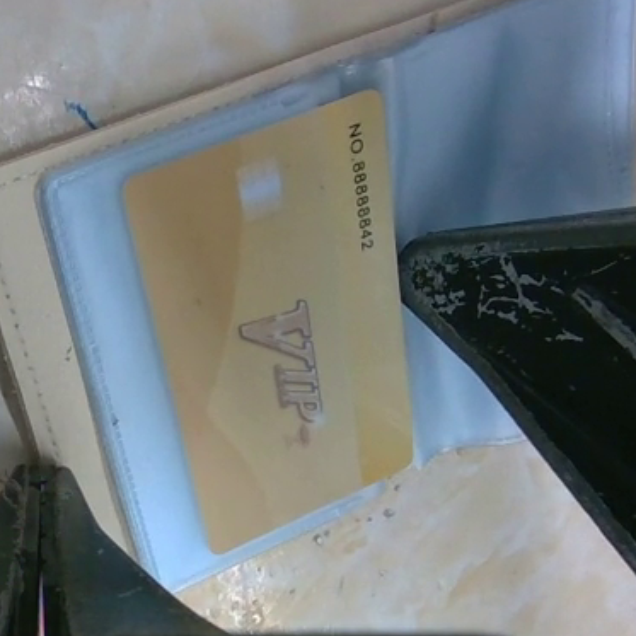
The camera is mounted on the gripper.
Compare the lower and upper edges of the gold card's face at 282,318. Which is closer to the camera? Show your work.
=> Normal (right, down, forward): (0.57, 0.24, -0.79)
Result: Upper.
